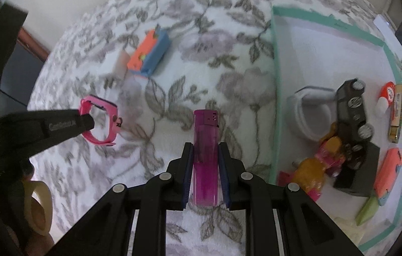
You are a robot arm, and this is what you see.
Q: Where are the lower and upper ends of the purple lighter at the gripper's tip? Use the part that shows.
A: (x=205, y=206) and (x=205, y=109)
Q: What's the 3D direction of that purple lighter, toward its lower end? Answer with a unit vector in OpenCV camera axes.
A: x=0.00, y=1.00, z=-0.05
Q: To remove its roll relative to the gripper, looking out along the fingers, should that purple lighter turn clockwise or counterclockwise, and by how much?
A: 0°
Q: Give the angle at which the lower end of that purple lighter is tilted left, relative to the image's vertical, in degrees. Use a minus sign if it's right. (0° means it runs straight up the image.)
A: 0
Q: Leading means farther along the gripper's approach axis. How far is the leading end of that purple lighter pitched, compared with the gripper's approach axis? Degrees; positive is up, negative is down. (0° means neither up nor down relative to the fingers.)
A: 64
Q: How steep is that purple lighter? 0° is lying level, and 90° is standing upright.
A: 10°
